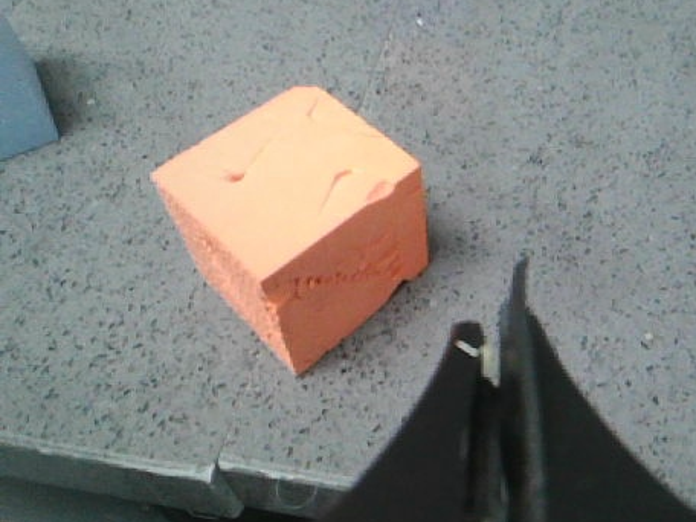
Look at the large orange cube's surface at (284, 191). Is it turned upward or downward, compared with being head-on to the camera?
up
